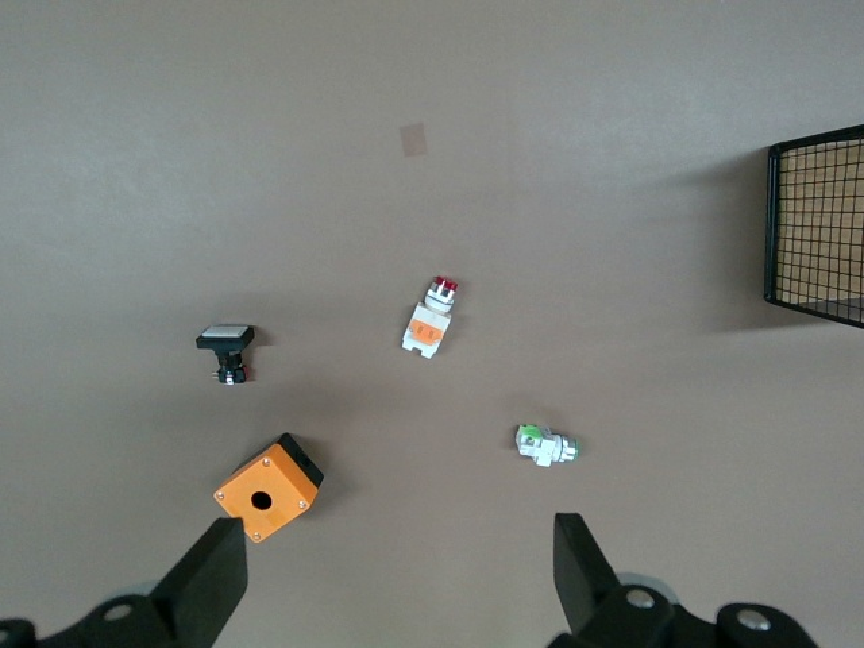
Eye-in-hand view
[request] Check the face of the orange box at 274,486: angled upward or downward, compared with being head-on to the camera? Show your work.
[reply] Normal (right, down, forward): (-0.08, 0.18, -0.98)
Result: down
